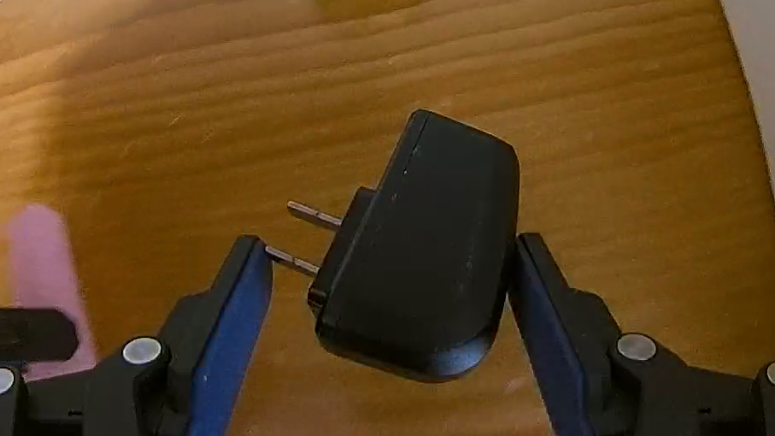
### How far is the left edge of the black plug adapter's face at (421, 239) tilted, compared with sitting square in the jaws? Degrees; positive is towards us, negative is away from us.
3

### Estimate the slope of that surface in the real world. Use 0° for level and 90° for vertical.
22°

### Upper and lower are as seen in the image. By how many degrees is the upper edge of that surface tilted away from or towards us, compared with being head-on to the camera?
Away from us by 27°

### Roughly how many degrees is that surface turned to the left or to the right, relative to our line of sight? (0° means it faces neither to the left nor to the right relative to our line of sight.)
To the right by 6°

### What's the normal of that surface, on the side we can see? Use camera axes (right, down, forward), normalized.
[0.05, -0.48, -0.88]

